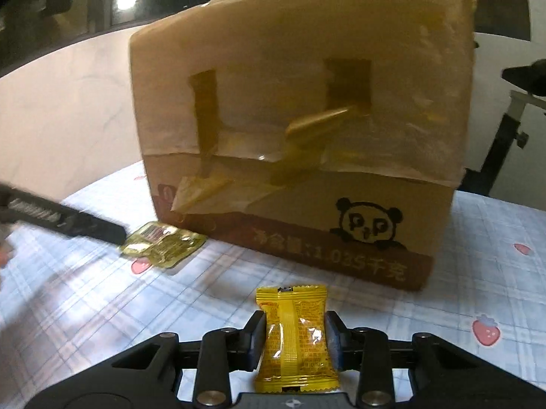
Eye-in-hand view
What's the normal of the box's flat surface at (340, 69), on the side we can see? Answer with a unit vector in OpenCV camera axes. x=-0.48, y=0.42, z=-0.77
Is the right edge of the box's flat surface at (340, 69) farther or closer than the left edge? Closer.
